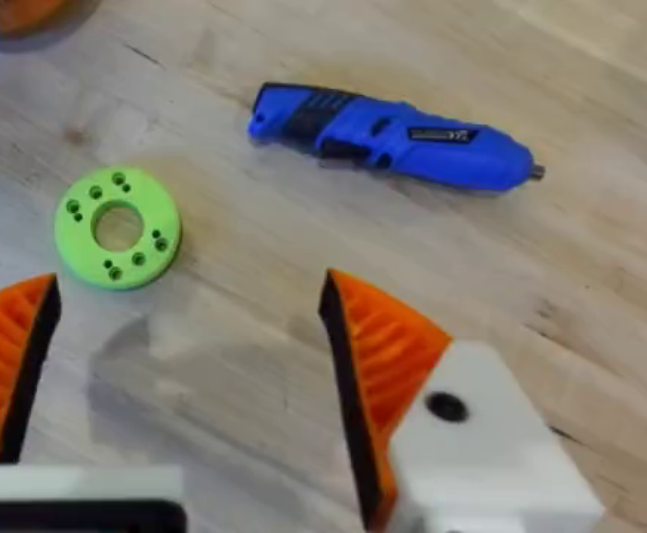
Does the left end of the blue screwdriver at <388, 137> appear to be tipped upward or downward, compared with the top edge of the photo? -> Up.
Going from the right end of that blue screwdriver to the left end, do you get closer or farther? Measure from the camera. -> Closer.
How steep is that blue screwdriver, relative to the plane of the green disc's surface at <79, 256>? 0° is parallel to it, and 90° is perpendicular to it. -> 4 degrees.
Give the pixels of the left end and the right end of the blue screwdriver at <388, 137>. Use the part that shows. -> <254, 104> and <542, 176>
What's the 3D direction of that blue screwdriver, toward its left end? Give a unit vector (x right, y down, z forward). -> (-0.95, -0.27, -0.17)
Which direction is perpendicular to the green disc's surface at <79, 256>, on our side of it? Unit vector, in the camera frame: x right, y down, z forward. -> (0.27, -0.13, -0.95)
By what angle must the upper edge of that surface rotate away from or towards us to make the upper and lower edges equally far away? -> Turn it 9 degrees towards us.
